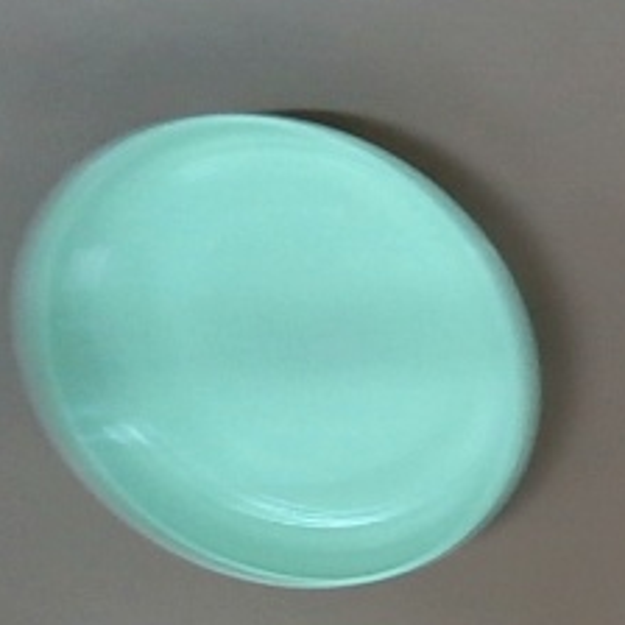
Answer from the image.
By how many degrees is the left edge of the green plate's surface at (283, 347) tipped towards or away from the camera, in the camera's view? 24° away from the camera
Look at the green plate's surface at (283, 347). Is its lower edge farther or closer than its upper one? farther
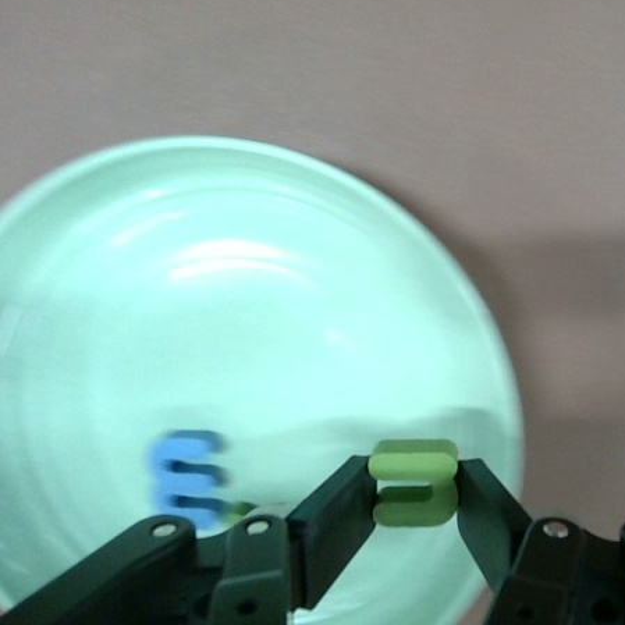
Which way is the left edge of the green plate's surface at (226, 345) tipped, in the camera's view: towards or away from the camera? away from the camera
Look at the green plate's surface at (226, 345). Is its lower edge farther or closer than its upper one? farther
